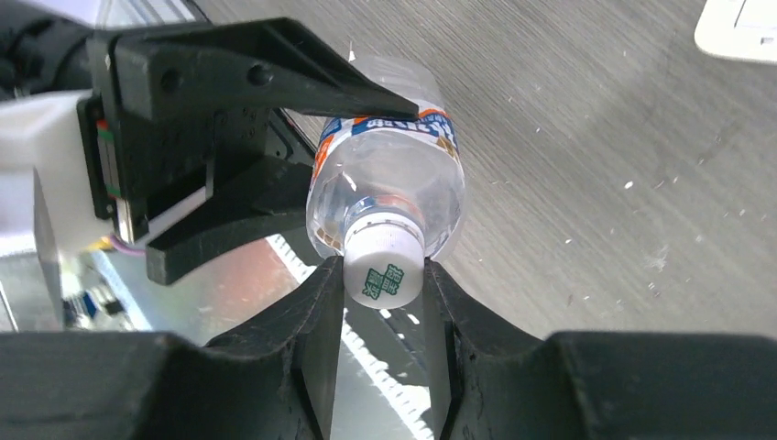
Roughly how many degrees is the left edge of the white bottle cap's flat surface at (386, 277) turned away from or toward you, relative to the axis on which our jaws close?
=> 2° away from me.
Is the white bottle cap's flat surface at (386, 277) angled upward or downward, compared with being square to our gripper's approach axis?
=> Upward.
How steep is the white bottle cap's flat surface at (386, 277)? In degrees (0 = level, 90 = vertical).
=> 31°.
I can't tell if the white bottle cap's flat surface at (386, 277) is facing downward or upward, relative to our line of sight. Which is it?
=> Downward.
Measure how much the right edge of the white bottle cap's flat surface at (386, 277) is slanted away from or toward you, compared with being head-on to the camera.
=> 4° toward me.
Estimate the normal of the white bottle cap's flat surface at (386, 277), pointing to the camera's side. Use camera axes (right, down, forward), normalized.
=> x=-0.05, y=0.46, z=-0.88
